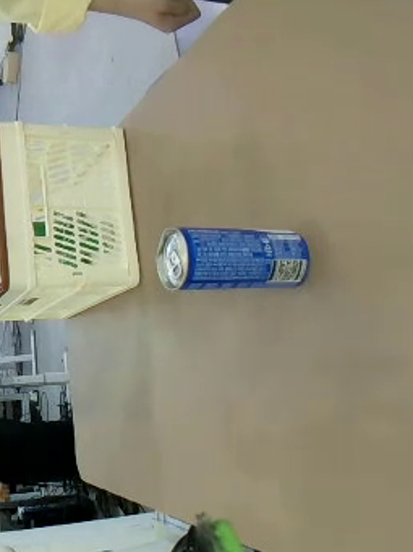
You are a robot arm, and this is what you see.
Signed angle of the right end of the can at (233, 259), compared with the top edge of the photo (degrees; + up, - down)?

-4

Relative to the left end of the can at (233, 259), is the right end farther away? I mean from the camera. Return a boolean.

True

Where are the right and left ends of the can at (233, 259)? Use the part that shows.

(308, 264) and (158, 255)

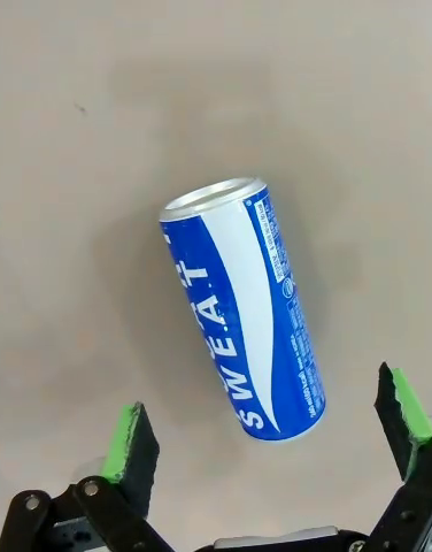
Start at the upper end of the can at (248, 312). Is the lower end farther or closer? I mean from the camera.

Farther

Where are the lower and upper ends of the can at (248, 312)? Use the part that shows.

(287, 439) and (210, 185)

